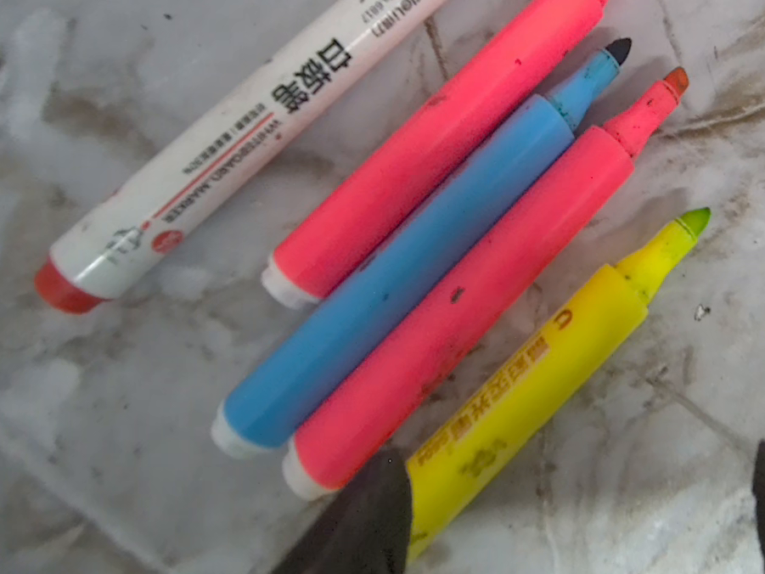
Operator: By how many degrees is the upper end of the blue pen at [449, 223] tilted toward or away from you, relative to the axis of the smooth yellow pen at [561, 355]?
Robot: 0°.
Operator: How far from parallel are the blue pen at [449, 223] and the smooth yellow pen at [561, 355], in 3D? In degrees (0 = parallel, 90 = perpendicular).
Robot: 3°.
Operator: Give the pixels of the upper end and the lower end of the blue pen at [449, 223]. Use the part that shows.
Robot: [628, 39] and [226, 453]
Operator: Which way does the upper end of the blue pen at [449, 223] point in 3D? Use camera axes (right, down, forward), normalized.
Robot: (0.69, -0.69, -0.21)
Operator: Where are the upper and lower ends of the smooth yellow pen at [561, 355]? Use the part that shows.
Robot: [705, 206] and [391, 532]
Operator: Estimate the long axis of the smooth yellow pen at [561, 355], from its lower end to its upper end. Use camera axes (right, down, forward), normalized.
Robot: (0.73, -0.66, -0.21)
